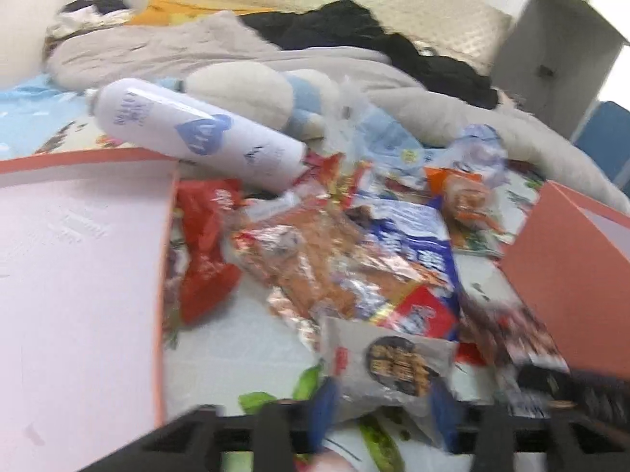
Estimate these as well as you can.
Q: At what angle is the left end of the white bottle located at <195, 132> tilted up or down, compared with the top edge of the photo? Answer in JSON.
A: {"direction": "up", "degrees": 20}
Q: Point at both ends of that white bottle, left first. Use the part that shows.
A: <91, 98> and <302, 174>
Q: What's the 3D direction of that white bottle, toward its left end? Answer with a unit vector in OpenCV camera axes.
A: [-0.87, -0.34, -0.36]
